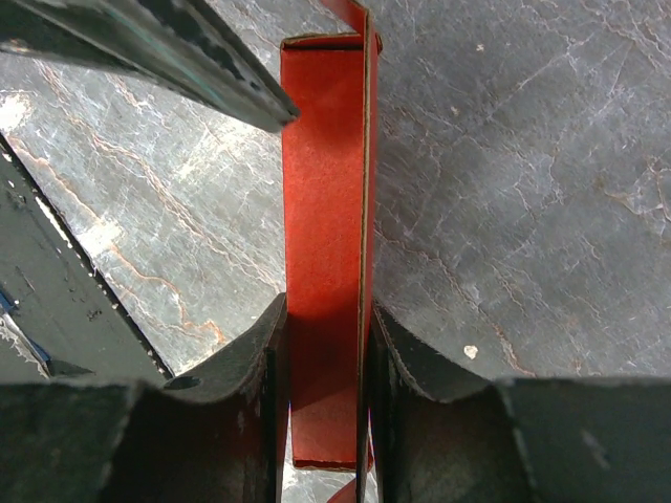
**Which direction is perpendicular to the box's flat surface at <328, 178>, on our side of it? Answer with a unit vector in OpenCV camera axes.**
(-0.11, 0.25, -0.96)

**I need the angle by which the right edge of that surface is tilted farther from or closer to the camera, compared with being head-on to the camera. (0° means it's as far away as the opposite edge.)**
Closer to the camera by 7 deg

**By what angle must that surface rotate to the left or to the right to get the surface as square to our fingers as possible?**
Turn it to the right by 9 deg

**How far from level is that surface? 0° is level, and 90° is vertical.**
3 deg

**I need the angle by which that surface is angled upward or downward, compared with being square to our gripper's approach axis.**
Upward by 36 deg

